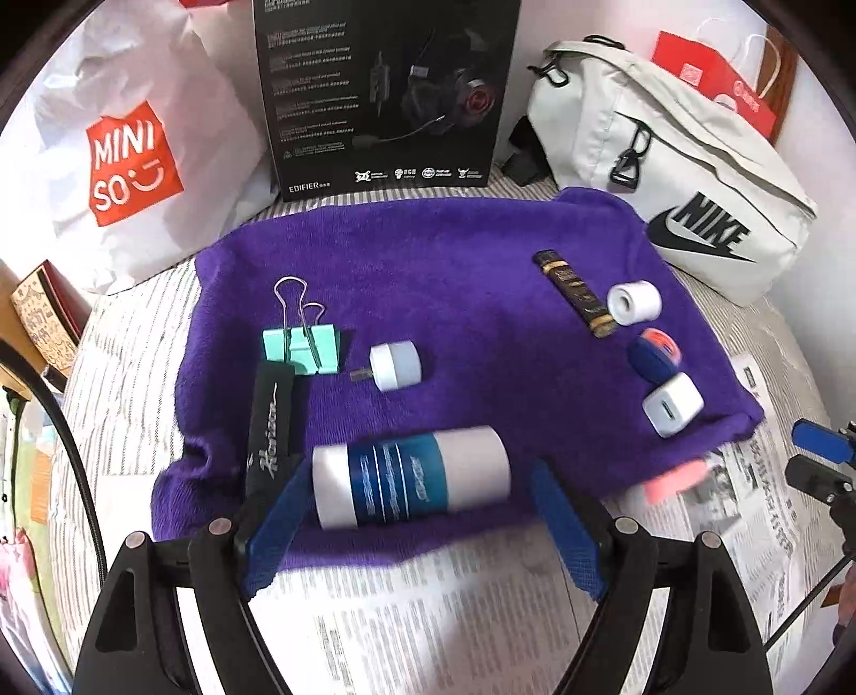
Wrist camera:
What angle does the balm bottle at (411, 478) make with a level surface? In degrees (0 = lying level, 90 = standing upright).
2°
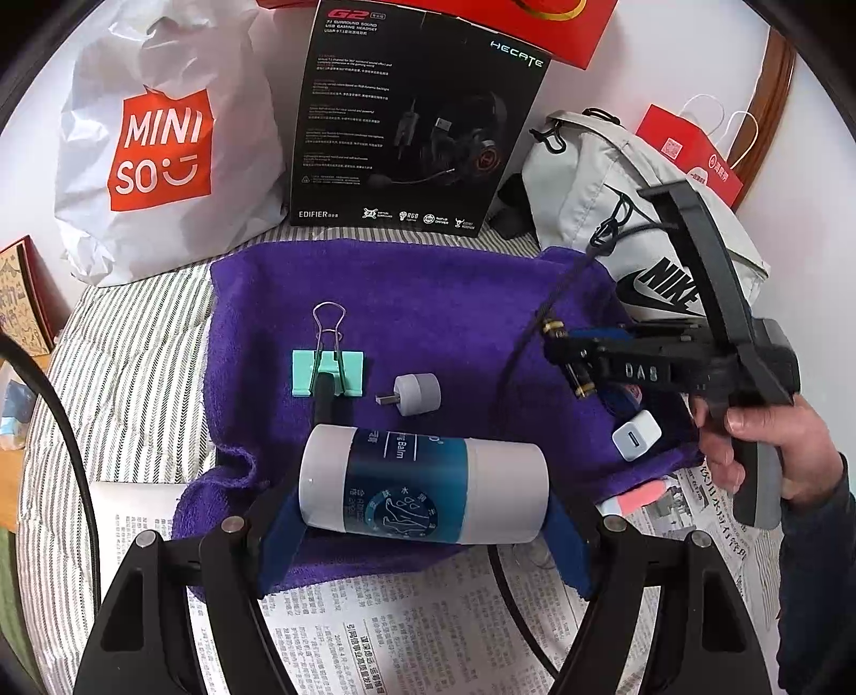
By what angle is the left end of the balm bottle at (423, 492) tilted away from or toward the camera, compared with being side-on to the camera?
Toward the camera by 5°
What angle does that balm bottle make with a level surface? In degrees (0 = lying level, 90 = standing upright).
7°
